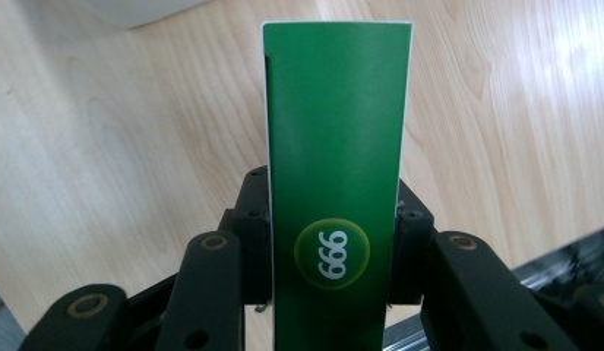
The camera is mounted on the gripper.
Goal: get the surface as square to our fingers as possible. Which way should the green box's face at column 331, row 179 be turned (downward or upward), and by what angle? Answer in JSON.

{"turn": "down", "degrees": 1}

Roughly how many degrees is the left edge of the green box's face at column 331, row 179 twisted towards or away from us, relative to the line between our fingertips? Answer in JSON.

{"direction": "away", "degrees": 2}

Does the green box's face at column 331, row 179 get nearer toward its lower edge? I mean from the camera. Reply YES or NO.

NO

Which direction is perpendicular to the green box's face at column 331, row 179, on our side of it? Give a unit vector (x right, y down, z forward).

(0.00, 0.28, -0.96)

